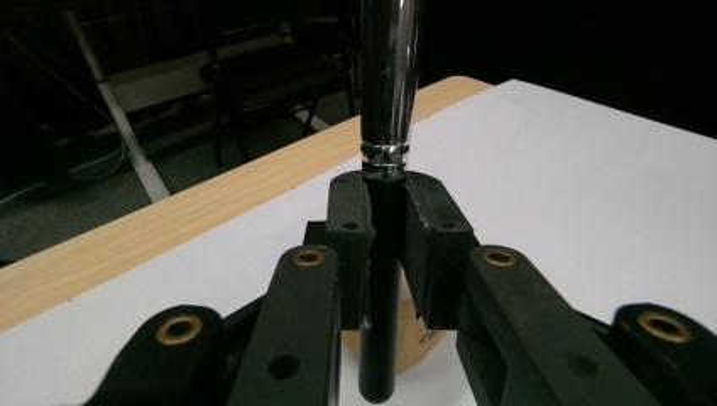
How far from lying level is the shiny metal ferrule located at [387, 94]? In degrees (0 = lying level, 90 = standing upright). 77°
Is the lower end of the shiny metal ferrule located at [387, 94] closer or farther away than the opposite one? Farther away
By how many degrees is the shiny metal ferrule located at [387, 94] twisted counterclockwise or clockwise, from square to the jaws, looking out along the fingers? 0°
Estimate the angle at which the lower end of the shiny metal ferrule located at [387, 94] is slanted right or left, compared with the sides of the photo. Left by 2°
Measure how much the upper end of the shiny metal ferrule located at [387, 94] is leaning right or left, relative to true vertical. 0°
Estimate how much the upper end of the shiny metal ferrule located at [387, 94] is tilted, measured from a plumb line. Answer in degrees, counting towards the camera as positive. -13
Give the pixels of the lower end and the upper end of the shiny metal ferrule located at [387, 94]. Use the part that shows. [385, 178] and [390, 0]
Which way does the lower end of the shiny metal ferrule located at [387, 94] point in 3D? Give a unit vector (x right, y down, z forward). [0.01, 0.88, 0.47]
